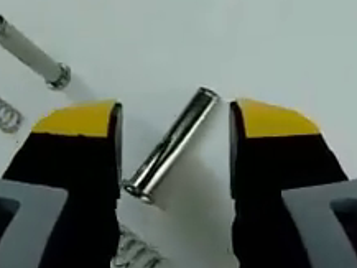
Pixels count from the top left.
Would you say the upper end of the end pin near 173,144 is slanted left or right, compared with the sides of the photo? Right.
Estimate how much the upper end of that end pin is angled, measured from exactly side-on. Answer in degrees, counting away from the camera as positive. 2
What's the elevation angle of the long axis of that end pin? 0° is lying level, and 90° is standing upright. 1 degree.
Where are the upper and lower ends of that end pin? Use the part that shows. 211,90 and 131,195
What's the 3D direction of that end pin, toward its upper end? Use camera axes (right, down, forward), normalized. x=0.58, y=-0.81, z=0.06
